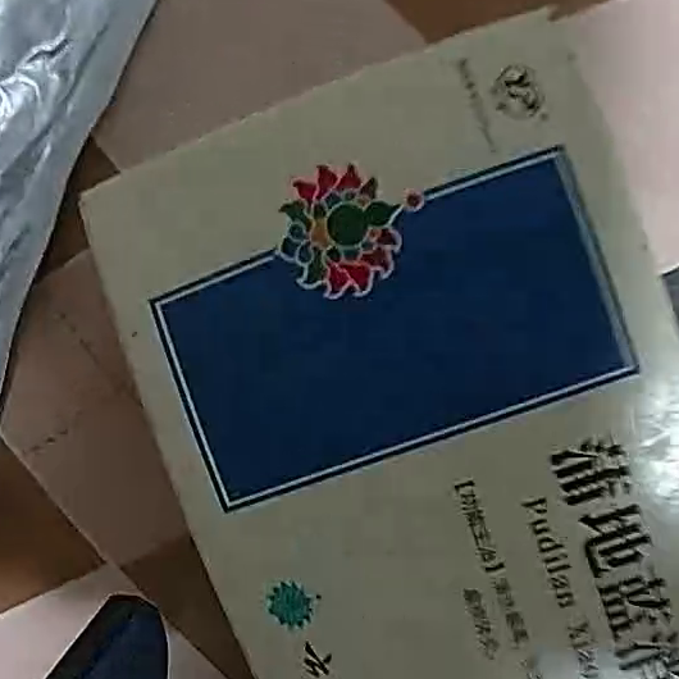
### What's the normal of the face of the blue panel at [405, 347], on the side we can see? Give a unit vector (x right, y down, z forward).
[-0.15, 0.03, -0.99]

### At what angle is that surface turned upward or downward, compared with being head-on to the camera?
3 deg downward

